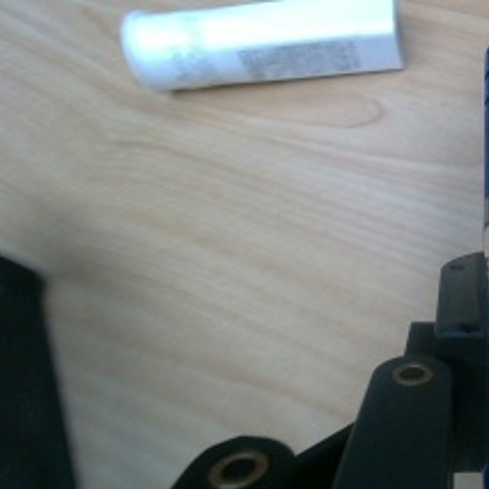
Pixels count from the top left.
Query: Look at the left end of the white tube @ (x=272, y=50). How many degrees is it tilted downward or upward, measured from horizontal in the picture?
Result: down by 3 degrees
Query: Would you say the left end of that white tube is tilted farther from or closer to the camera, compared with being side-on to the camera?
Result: farther
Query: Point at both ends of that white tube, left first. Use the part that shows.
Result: (x=124, y=57) and (x=401, y=43)
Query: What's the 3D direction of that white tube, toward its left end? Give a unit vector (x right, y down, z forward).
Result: (-0.92, 0.06, 0.38)
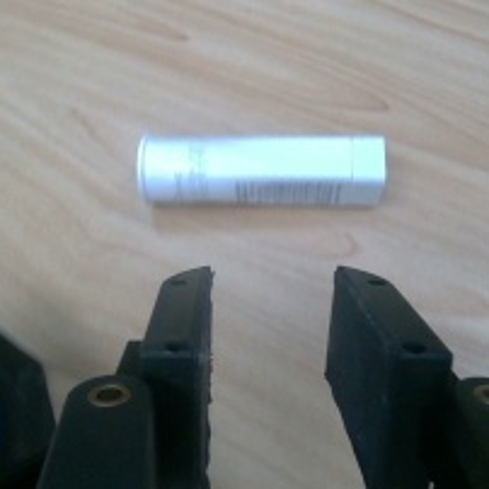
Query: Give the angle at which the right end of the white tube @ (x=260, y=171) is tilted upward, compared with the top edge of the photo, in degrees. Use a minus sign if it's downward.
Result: 0
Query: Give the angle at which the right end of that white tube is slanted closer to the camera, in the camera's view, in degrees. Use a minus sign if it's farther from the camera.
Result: 2
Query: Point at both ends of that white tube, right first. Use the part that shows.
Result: (x=386, y=171) and (x=137, y=171)
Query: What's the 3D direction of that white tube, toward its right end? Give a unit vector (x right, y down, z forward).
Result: (1.00, 0.01, -0.06)
